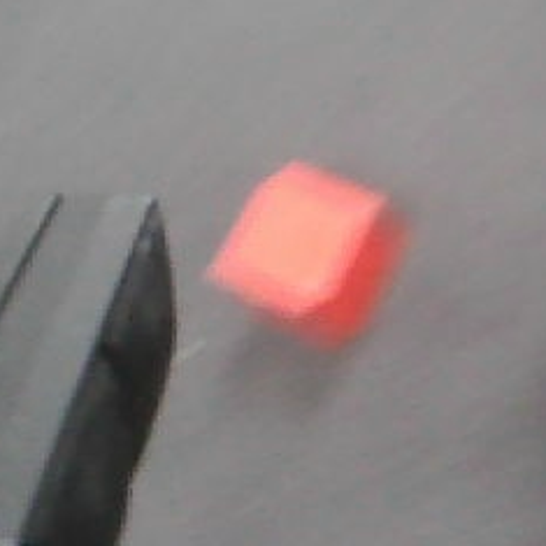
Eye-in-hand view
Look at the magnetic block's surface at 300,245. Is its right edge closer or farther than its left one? closer
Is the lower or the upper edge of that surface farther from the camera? upper
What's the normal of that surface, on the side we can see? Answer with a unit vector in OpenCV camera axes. x=-0.30, y=-0.40, z=-0.87
